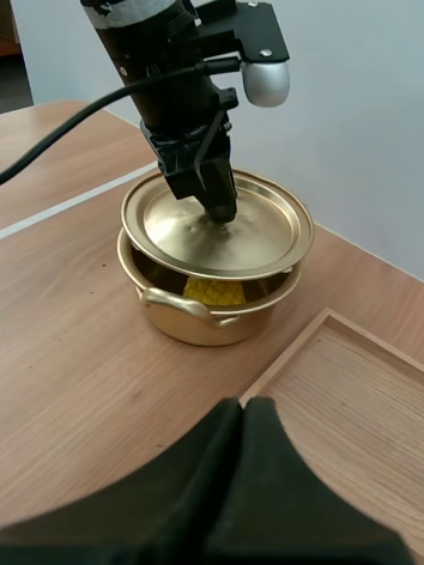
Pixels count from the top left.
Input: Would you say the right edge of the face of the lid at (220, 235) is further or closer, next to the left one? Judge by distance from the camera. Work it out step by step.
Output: Normal (right, down, forward): (0.16, -0.71, -0.69)
Result: Further
